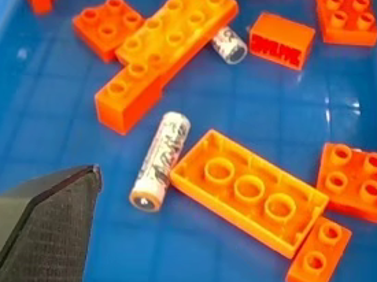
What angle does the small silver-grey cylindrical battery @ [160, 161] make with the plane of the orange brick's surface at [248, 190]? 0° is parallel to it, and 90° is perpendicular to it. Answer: 2 deg
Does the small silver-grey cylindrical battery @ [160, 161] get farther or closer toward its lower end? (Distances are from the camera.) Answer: Closer
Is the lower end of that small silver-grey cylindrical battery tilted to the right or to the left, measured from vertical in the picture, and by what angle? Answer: 23 deg to the left
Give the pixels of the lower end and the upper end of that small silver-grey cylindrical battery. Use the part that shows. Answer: [140, 209] and [180, 114]
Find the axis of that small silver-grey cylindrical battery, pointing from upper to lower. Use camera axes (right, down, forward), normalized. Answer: (-0.31, 0.78, -0.54)
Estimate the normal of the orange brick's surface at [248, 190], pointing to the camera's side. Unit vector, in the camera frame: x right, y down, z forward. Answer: (-0.11, -0.56, -0.82)
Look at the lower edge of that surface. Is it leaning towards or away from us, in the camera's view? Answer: Towards us
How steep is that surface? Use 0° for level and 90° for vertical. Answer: 6 deg
